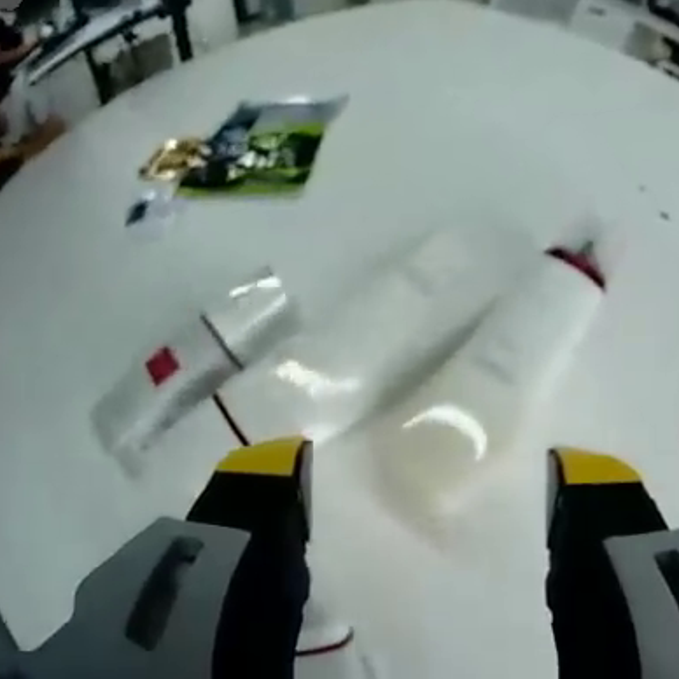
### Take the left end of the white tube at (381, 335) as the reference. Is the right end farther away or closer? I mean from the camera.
Farther away

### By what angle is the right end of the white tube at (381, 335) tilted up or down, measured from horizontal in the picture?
Up by 38°

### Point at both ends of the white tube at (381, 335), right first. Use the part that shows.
(516, 228) and (244, 438)

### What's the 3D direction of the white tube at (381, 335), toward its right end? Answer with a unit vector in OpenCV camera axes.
[0.74, -0.53, 0.42]

